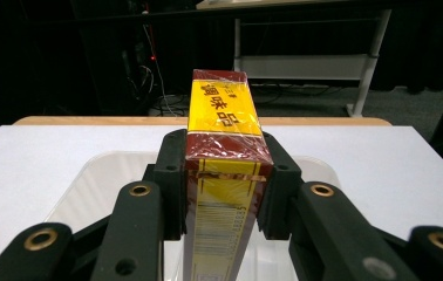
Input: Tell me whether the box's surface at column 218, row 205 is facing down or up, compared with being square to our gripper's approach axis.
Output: down
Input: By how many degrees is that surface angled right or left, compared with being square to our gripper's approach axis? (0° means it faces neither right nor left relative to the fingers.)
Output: left by 1 degree
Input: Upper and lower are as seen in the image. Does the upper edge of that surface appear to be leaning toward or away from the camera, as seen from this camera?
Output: toward
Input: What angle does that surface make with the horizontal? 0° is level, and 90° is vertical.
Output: 90 degrees
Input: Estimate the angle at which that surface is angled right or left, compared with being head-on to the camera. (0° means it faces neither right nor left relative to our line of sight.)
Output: right by 4 degrees
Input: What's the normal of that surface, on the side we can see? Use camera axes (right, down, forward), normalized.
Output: x=0.07, y=0.57, z=-0.82
